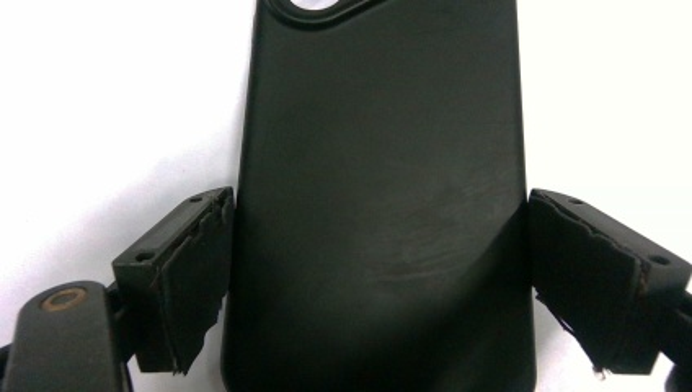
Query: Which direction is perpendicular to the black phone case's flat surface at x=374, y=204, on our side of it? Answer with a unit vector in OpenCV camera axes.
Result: [-0.01, -0.16, -0.99]
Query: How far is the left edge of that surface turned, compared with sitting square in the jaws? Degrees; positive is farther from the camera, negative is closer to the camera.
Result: 1
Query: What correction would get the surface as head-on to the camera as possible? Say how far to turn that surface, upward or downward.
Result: Turn it downward by 8 degrees
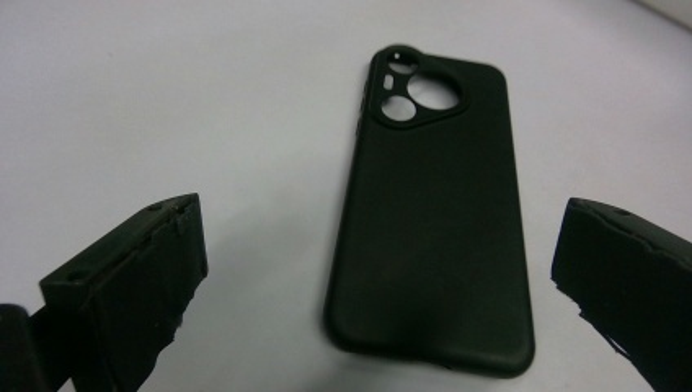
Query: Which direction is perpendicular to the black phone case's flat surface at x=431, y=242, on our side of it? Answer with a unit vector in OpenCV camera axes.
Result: [0.06, -0.51, -0.86]
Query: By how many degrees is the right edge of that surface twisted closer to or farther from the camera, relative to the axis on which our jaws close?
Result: Farther from the camera by 4 degrees
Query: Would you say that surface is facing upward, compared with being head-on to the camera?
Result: Yes
